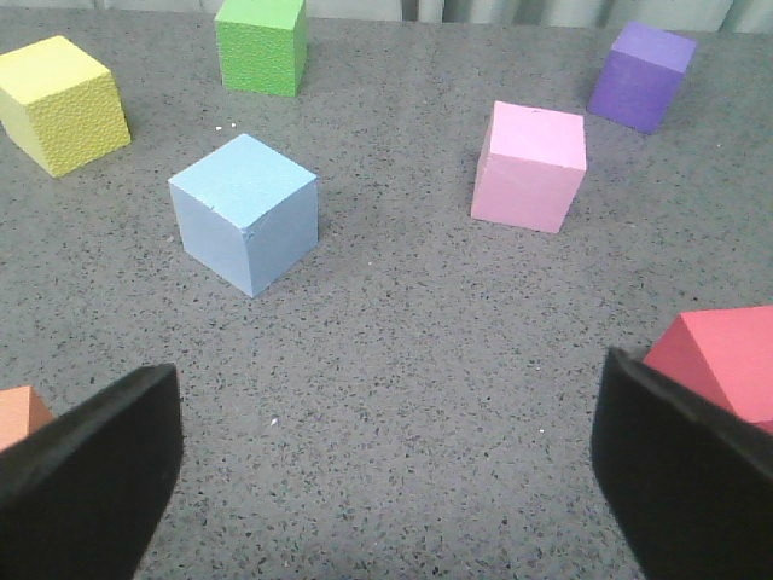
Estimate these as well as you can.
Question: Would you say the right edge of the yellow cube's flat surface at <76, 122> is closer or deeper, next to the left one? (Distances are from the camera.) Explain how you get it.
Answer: Normal (right, down, forward): x=0.75, y=0.56, z=-0.35
Result: Deeper

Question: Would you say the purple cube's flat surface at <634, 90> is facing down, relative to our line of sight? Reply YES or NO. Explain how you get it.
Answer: Normal (right, down, forward): x=-0.50, y=0.66, z=-0.56
Result: YES

